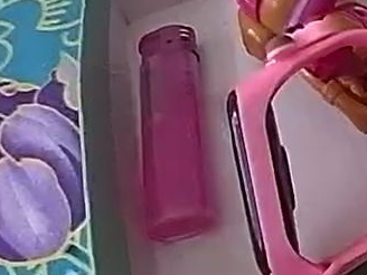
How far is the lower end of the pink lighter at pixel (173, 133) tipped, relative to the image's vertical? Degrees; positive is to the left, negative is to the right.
-4

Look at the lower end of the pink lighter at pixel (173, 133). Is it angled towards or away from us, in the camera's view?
towards us

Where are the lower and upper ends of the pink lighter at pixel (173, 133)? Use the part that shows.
(182, 240) and (167, 25)

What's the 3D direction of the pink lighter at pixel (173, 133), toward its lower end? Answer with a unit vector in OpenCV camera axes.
[0.06, 0.76, -0.64]

